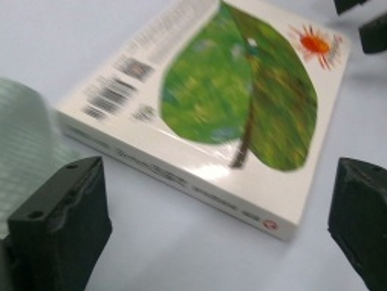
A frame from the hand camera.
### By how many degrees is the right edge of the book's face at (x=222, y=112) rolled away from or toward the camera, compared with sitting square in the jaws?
11° away

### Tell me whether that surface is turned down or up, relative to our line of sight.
up

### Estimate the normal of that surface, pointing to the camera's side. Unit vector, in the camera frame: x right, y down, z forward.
[0.17, -0.63, -0.76]

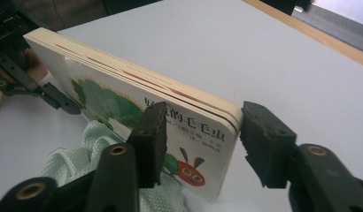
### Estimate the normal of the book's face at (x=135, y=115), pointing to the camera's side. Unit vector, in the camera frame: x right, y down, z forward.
[-0.54, 0.59, -0.60]

